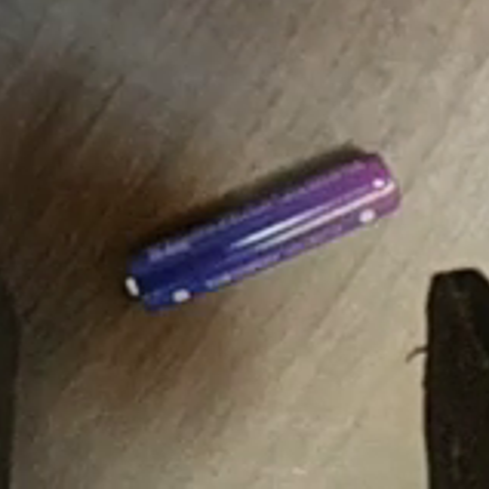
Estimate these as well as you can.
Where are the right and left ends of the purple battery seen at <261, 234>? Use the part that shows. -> <392, 174> and <127, 289>
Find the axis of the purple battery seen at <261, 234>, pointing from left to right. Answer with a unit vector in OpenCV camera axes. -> [0.91, -0.40, 0.04]
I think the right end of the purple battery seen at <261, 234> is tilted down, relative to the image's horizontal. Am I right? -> No
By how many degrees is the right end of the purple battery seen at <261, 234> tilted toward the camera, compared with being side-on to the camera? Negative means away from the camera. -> -3
